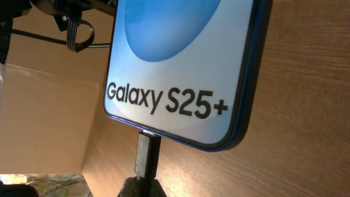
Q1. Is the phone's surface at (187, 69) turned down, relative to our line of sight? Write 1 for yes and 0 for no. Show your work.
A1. Normal (right, down, forward): (-0.57, -0.11, -0.82)
Result: 0

